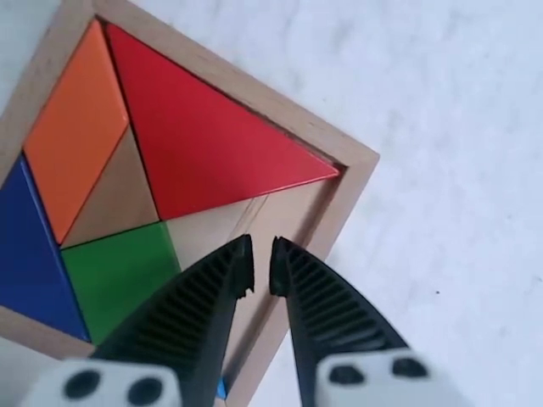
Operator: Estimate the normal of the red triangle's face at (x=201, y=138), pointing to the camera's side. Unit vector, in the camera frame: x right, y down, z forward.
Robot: (0.11, 0.07, -0.99)
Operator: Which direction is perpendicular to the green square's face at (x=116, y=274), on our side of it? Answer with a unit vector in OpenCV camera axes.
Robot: (0.14, 0.05, -0.99)
